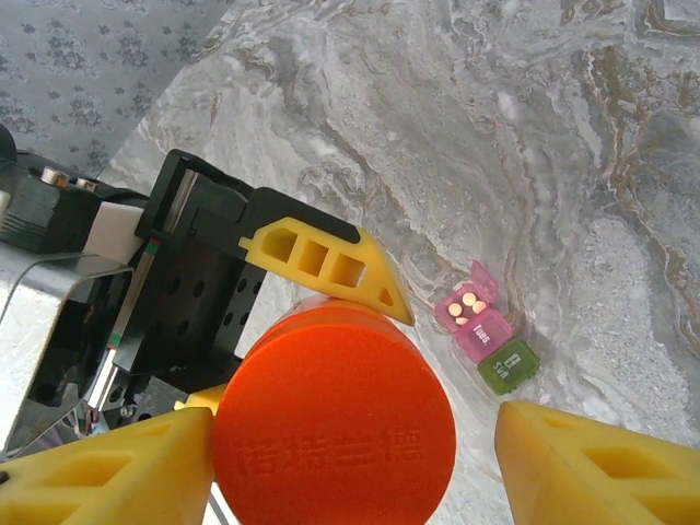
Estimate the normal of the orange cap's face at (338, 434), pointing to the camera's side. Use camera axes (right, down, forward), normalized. [0.02, -0.01, -1.00]
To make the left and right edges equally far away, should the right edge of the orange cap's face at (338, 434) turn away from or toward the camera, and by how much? 0 deg.
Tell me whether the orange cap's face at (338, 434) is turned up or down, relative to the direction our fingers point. Up.
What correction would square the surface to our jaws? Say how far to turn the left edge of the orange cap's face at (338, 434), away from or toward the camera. Turn it 2 deg away from the camera.
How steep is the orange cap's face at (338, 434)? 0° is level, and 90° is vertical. 29 deg.
